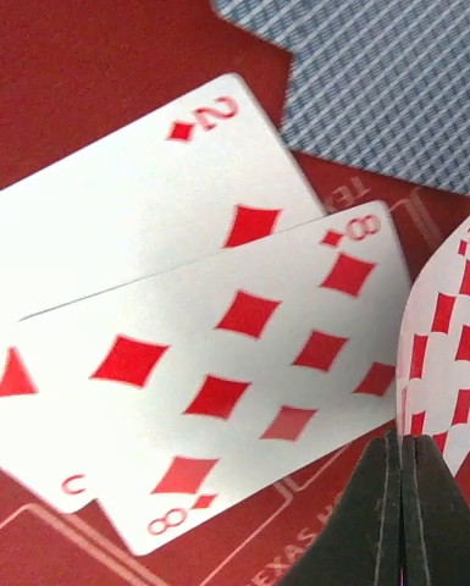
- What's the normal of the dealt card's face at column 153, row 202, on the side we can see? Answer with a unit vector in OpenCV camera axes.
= (0.14, 0.09, -0.99)
